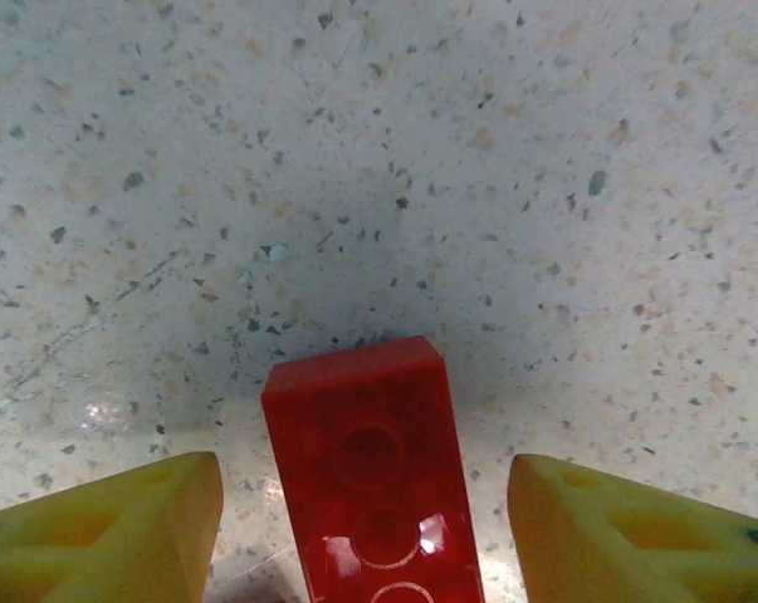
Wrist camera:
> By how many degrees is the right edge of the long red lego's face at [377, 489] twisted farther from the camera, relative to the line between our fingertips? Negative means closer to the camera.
4
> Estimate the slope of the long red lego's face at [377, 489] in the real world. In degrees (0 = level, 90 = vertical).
1°
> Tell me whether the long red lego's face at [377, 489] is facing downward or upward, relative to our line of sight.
downward
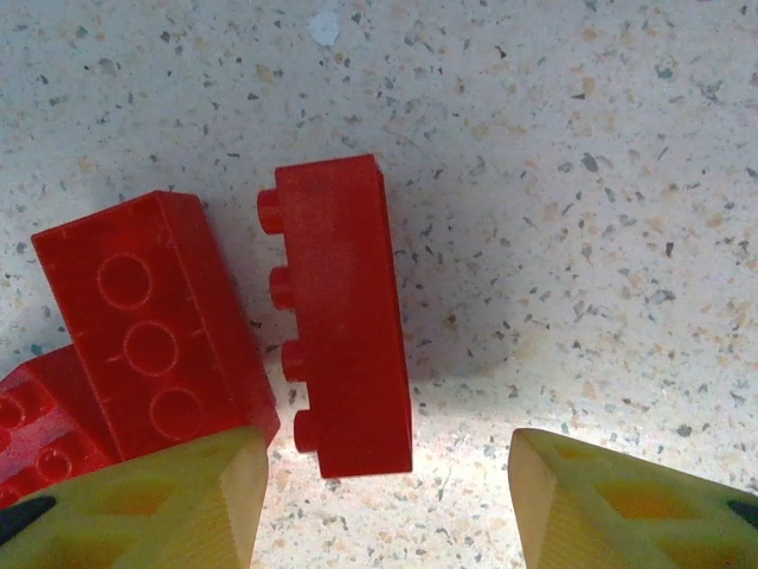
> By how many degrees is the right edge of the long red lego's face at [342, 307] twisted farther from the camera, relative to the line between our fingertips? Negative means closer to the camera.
-3
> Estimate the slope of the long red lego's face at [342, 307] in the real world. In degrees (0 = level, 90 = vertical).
0°
